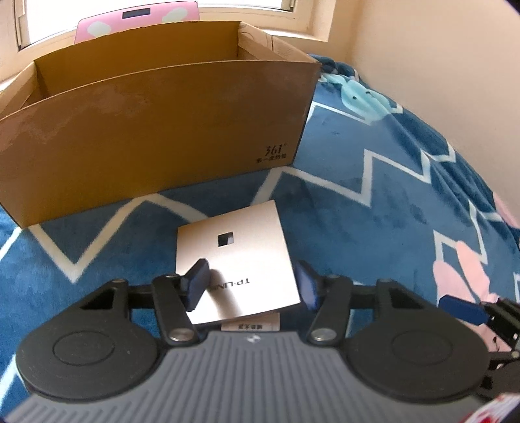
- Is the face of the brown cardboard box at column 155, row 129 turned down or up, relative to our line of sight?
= down
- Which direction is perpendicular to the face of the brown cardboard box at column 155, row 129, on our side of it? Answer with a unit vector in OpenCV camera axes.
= (0.39, 0.78, -0.49)
